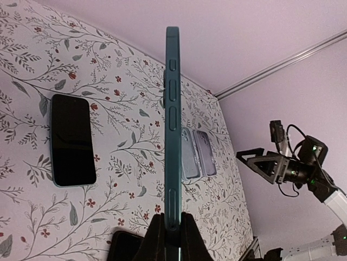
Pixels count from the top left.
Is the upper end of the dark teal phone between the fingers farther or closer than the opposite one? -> farther
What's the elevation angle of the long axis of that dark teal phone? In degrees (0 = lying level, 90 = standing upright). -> 15 degrees
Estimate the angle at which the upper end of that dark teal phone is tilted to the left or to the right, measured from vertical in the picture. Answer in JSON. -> {"direction": "none", "degrees": 0}
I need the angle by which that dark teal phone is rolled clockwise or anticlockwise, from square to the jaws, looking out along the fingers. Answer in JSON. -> {"direction": "none", "degrees": 0}
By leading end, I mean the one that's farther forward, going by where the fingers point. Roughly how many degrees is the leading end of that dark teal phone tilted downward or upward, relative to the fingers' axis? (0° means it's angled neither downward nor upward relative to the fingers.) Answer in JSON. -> {"direction": "up", "degrees": 54}
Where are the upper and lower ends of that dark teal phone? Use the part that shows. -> <173, 26> and <172, 260>
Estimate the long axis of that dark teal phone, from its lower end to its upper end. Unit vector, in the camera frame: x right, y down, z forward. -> (0.00, -0.98, 0.17)
